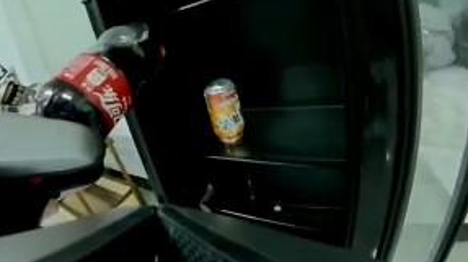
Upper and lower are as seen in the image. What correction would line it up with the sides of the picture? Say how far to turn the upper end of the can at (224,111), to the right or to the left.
Turn it right by 15°
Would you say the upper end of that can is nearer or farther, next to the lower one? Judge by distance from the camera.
Nearer
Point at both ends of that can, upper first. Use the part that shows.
(216,79) and (232,143)
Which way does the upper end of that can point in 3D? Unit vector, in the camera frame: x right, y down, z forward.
x=-0.22, y=-0.90, z=-0.37
